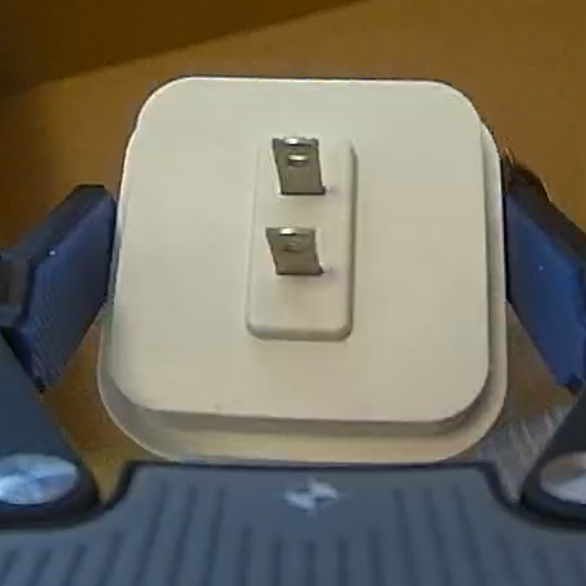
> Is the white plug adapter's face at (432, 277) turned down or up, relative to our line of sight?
Up.
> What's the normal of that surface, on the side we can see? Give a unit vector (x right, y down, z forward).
x=-0.03, y=-0.36, z=-0.93
